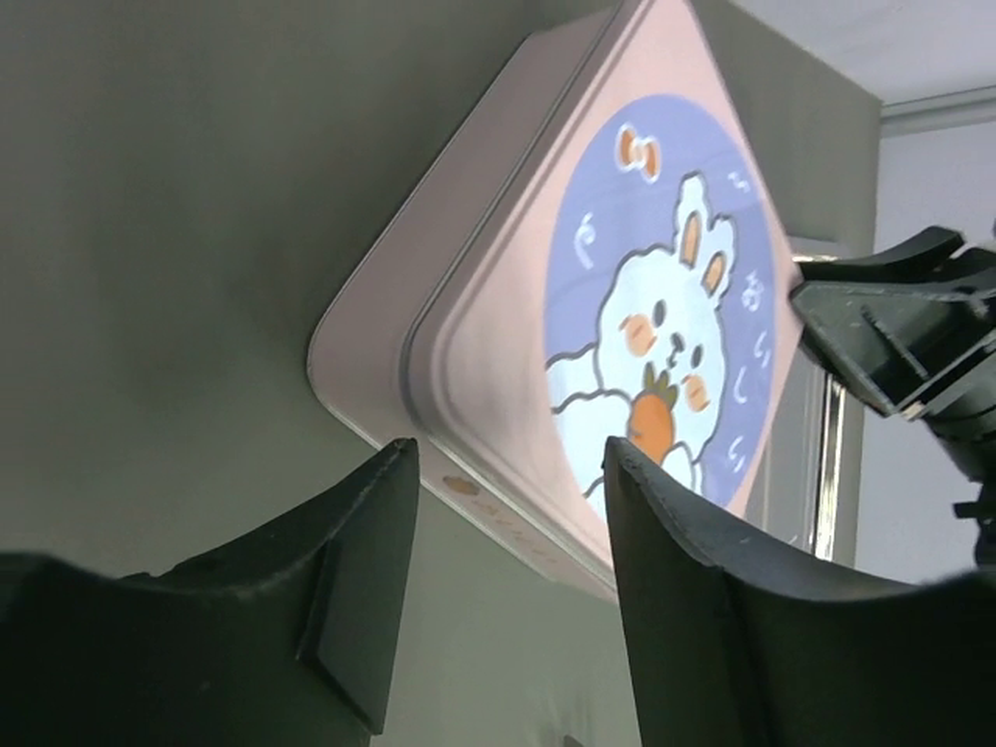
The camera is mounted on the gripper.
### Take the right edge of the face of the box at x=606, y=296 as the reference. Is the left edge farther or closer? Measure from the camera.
Closer

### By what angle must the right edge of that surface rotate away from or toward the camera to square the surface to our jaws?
Turn it 45° toward the camera

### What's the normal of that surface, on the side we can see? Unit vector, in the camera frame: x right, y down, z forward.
(0.68, 0.05, -0.73)

